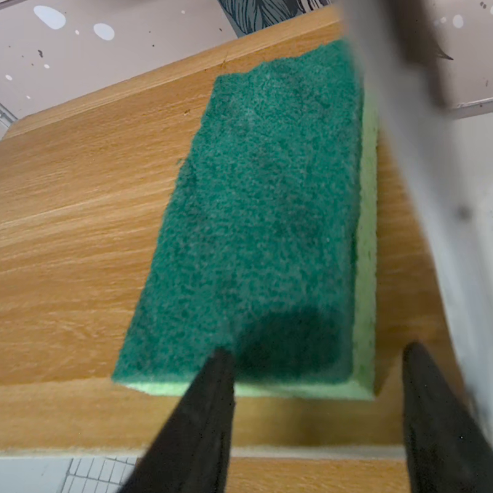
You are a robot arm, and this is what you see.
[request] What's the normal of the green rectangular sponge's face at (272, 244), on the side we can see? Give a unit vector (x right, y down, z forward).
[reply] [-0.51, -0.42, -0.75]
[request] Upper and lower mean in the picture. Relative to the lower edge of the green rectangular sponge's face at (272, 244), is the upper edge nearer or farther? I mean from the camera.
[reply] Farther
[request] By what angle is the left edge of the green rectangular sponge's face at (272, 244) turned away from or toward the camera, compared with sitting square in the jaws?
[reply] Away by 23 degrees
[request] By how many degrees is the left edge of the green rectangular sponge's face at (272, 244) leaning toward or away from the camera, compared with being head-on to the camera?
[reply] Away by 31 degrees
